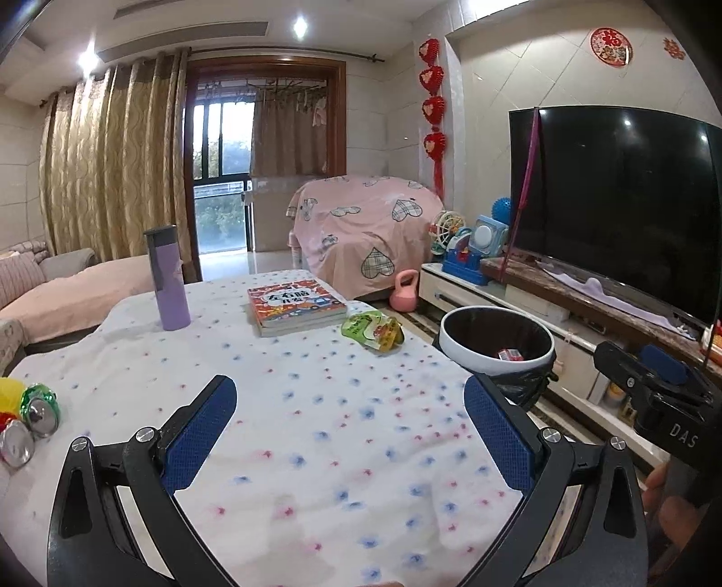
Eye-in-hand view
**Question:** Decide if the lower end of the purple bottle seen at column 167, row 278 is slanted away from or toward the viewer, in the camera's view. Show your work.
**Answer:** Ends: lower column 177, row 330; upper column 162, row 226
Axis, upper to lower (right, down, forward): x=-0.06, y=0.94, z=0.35
Result: Away.

